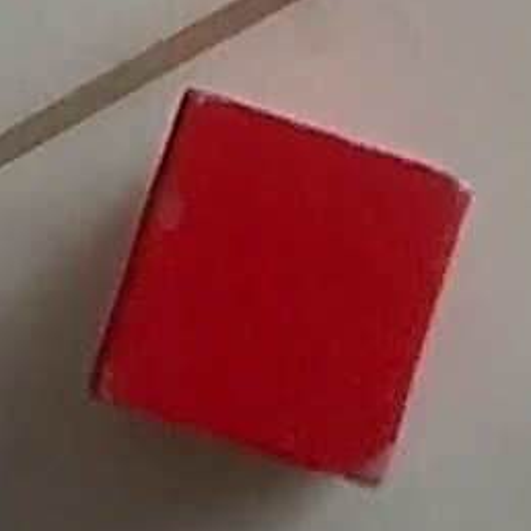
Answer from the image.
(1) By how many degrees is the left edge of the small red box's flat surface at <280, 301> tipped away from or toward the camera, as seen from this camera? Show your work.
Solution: Normal (right, down, forward): (0.03, -0.01, -1.00)
Result: toward by 3°
